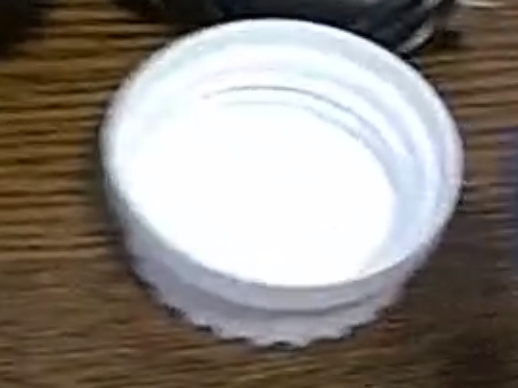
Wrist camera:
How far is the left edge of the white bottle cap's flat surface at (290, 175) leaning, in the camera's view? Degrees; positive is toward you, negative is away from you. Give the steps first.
Normal (right, down, forward): (0.05, -0.36, -0.93)
Result: 4
